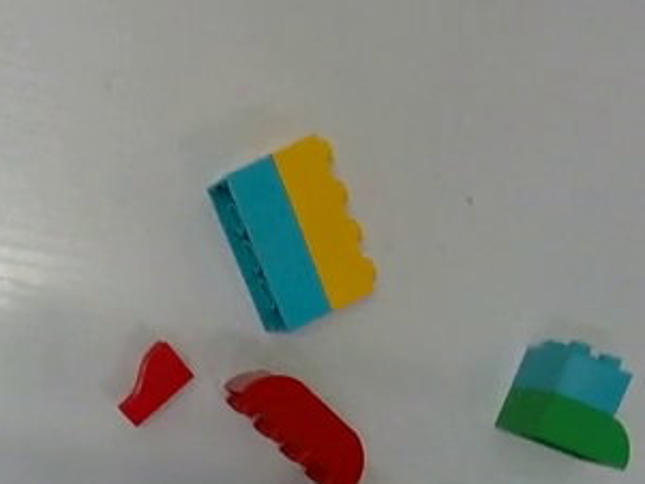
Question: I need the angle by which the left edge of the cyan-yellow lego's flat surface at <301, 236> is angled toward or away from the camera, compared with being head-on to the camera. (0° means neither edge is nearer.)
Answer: Toward by 20 degrees.

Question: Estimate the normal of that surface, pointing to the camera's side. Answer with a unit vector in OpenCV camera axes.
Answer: [0.36, -0.09, -0.93]

